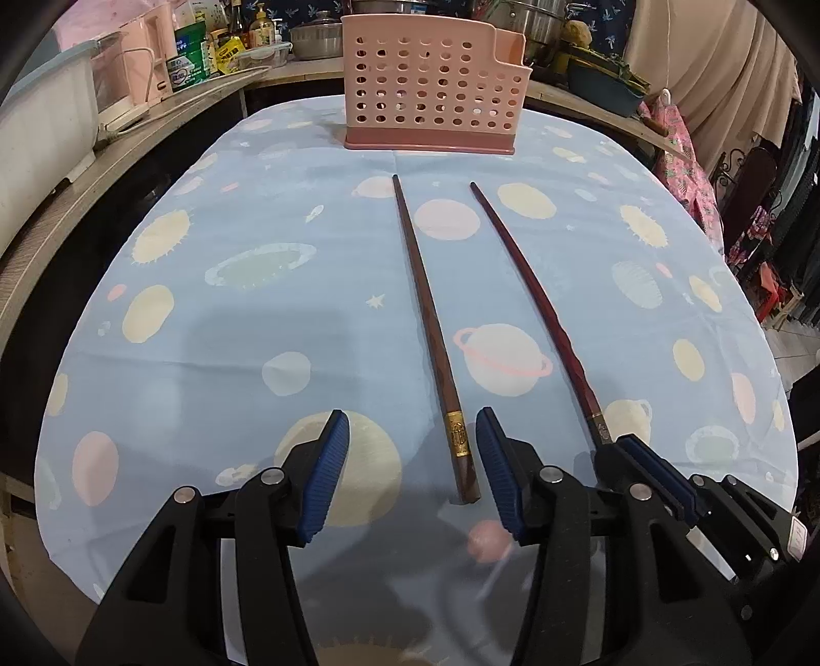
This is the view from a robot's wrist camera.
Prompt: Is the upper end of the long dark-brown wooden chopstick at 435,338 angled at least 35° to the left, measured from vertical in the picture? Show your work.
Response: Ends: upper 394,175; lower 471,502
Result: no

